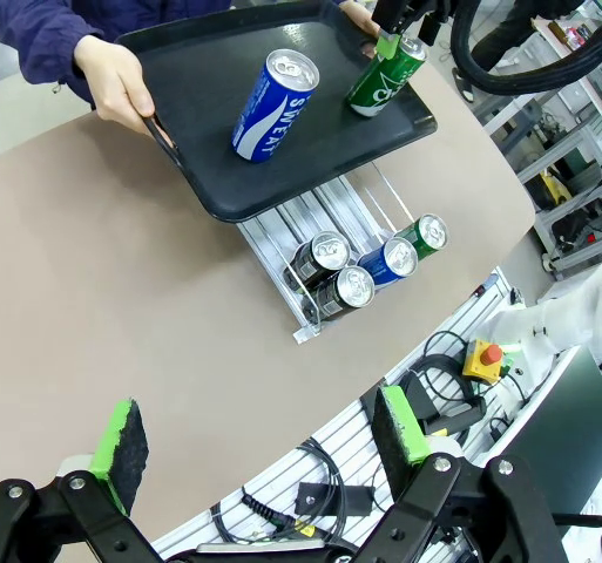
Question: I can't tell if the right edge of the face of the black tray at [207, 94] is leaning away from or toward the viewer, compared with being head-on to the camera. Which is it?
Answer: Away.

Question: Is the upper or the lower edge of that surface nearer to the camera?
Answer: Lower.

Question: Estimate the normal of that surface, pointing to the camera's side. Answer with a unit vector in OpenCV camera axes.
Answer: [0.37, -0.26, -0.89]

